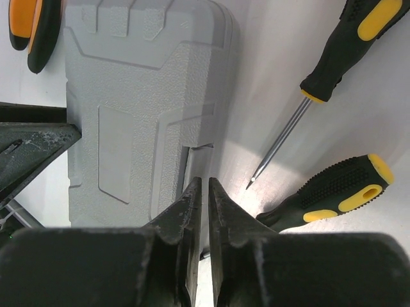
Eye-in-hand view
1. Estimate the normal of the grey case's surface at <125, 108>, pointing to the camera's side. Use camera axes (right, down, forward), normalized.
(-0.46, 0.23, -0.86)
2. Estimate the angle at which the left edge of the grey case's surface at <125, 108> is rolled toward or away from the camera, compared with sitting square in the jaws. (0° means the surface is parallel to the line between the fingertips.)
Away by 27 degrees.
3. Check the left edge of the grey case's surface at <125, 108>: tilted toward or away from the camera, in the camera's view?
Away.
